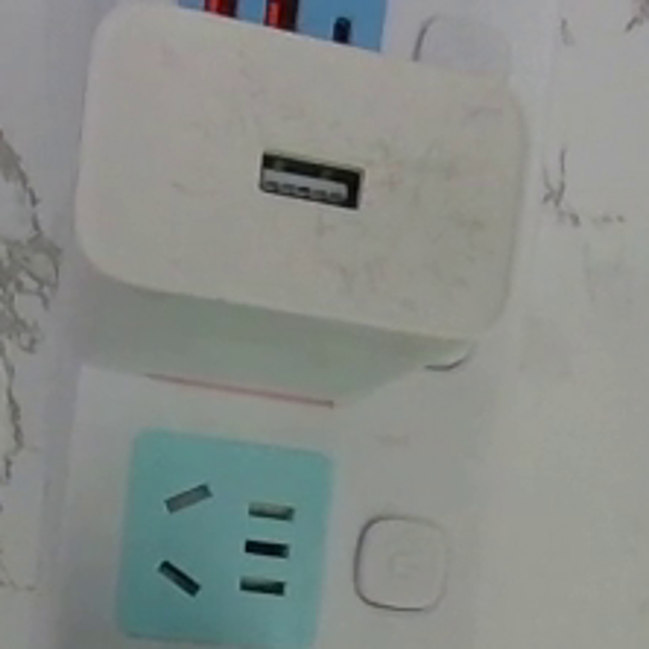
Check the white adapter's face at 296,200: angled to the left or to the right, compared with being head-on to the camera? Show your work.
Normal (right, down, forward): x=0.27, y=-0.19, z=-0.94
Result: To the right.
